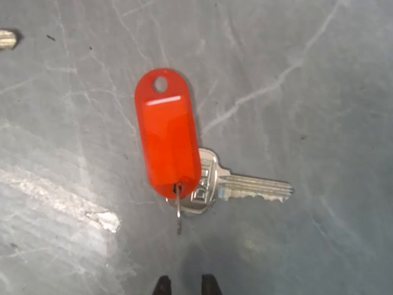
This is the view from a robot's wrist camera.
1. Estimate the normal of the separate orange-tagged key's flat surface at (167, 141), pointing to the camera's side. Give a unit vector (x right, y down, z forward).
x=0.06, y=0.04, z=-1.00
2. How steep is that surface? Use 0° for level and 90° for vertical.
3°
